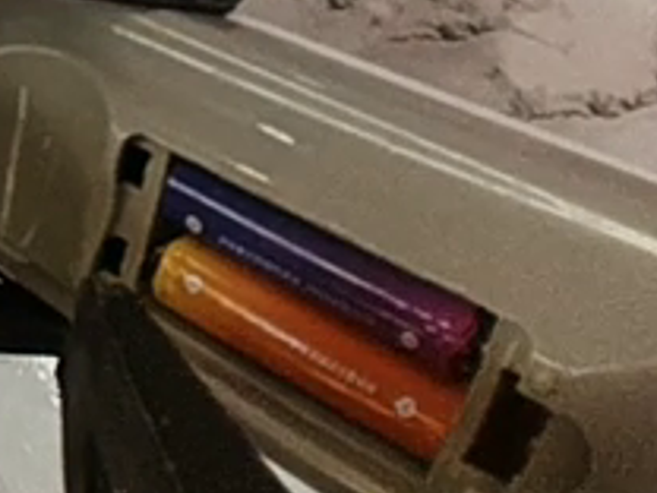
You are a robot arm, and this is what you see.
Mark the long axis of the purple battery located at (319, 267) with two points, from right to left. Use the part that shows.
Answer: (477, 351) and (162, 181)
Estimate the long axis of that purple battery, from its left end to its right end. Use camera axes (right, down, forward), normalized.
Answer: (0.81, 0.44, -0.38)
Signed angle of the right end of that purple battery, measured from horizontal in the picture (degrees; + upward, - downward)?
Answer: -28
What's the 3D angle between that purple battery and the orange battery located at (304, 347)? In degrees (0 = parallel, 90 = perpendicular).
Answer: 1°.
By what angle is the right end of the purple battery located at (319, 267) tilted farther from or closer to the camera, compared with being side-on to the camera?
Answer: 23° closer to the camera.
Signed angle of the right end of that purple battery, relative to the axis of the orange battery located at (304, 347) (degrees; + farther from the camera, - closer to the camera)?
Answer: 0
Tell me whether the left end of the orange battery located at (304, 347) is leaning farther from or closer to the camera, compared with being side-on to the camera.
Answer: Farther from the camera.
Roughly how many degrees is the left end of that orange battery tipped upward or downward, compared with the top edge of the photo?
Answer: 31° upward.
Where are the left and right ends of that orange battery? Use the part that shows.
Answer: (161, 257) and (450, 433)
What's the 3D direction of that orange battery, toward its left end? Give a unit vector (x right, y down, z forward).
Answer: (-0.80, -0.45, 0.39)
